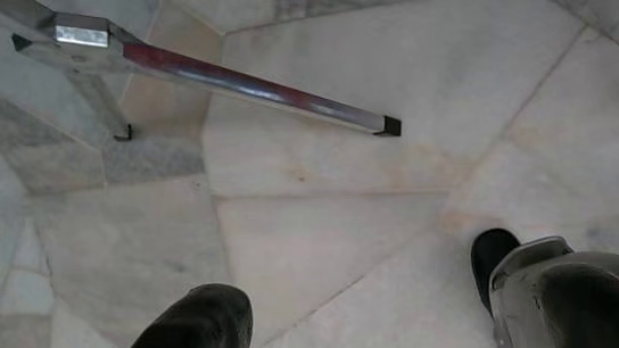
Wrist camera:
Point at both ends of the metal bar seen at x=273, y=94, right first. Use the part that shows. x=402, y=130 and x=123, y=53
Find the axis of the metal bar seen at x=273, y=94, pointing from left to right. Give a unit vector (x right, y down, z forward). (0.76, 0.09, 0.64)
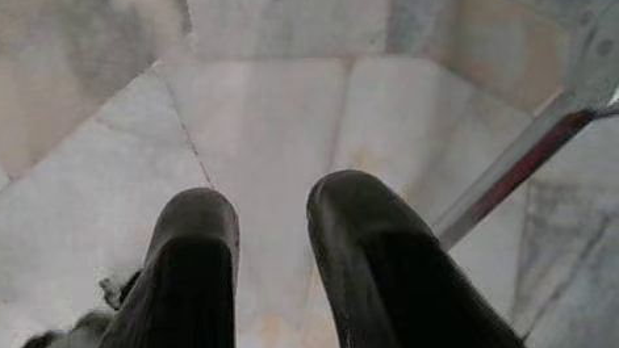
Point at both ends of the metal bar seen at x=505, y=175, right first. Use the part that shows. x=583, y=100 and x=437, y=242
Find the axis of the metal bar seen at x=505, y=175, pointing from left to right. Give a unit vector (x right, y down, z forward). (0.29, -0.58, -0.76)
